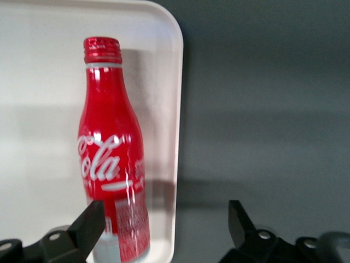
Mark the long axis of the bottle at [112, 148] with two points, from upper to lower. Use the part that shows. [96, 36] and [130, 262]
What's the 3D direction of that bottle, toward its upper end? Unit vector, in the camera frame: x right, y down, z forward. x=-0.13, y=-0.99, z=-0.07
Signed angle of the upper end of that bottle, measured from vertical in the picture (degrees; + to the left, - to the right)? 9
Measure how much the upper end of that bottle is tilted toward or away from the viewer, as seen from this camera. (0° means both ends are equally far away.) 8° toward.
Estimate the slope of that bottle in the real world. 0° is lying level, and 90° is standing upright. 6°.
